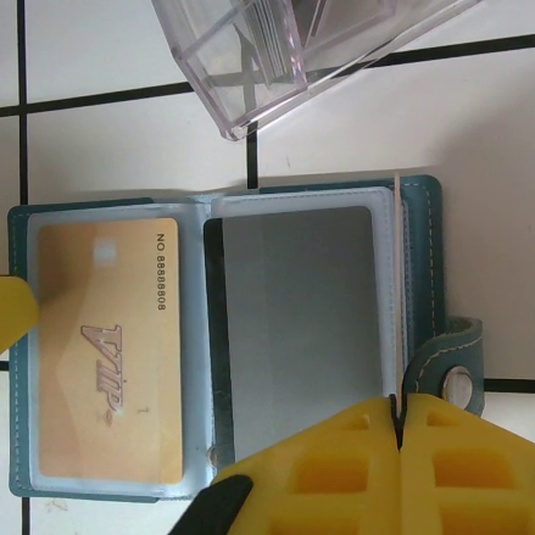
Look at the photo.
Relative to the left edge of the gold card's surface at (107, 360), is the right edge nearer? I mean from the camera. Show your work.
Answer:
Normal (right, down, forward): [-0.44, 0.02, -0.90]
Result: Yes
